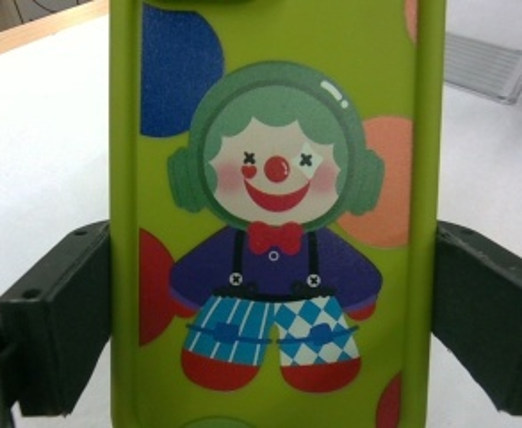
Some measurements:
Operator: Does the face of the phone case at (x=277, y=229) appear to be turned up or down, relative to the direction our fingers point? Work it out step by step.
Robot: Normal (right, down, forward): x=0.05, y=0.09, z=-1.00
Fingers: x=-0.06, y=-0.30, z=0.95
Result: Up
